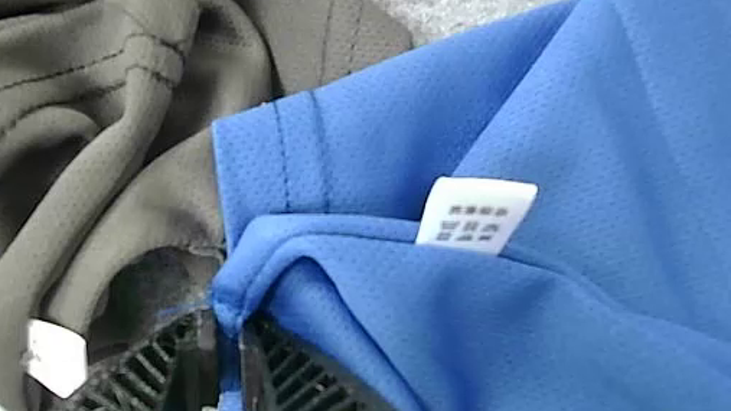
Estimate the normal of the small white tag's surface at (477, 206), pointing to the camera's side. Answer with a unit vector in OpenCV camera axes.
(0.00, 0.79, -0.61)
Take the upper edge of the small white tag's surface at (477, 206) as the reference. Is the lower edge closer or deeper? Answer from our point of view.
deeper
